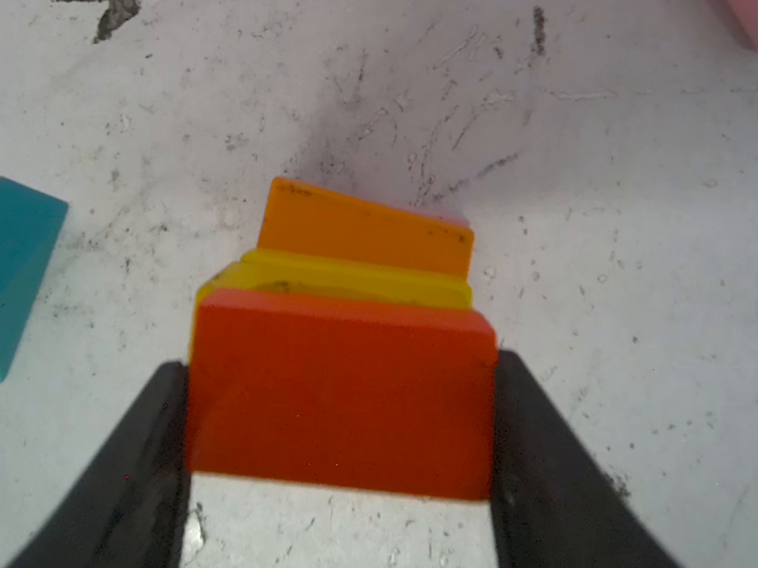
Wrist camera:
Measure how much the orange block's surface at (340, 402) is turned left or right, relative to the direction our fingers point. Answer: Left by 5°.
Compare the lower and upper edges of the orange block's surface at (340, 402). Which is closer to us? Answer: Upper.
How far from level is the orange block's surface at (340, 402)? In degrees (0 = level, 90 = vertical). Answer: 1°.
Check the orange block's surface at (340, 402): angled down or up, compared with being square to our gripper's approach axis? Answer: Up.
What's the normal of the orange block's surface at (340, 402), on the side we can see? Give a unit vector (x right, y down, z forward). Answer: x=0.02, y=0.21, z=-0.98
